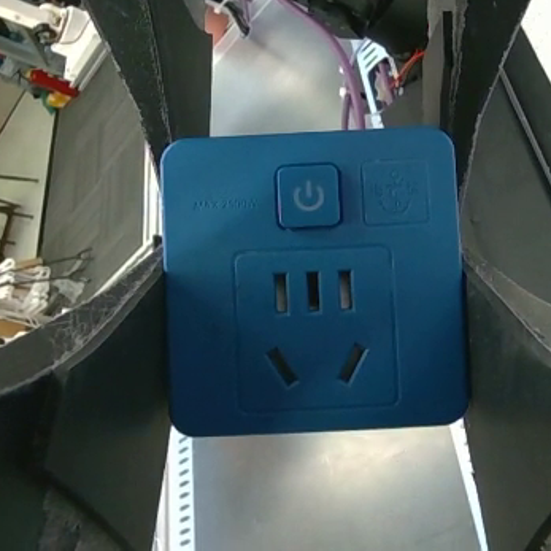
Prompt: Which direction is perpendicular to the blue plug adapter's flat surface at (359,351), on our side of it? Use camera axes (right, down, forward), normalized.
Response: [-0.08, 0.10, -0.99]

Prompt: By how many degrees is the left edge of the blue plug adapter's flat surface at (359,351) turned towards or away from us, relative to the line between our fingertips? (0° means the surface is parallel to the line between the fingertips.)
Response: 0°

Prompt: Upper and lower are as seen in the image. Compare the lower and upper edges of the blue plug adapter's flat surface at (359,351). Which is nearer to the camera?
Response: upper

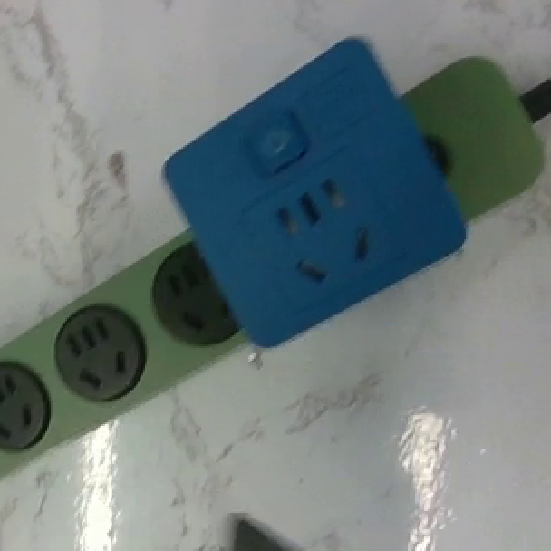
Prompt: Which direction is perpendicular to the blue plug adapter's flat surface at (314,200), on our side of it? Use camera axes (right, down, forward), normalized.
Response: [-0.13, -0.02, -0.99]

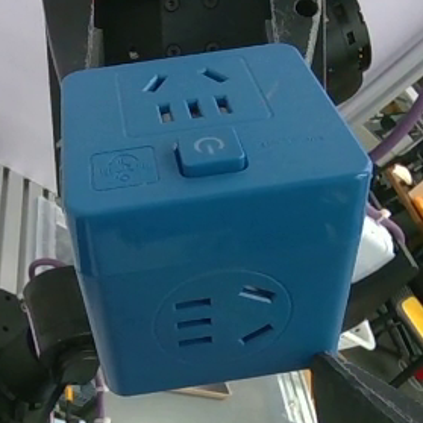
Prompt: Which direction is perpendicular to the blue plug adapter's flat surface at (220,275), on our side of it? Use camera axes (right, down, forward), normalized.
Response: [0.16, 0.60, -0.78]

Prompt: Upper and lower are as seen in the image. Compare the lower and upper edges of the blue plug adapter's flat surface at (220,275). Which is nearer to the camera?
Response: upper

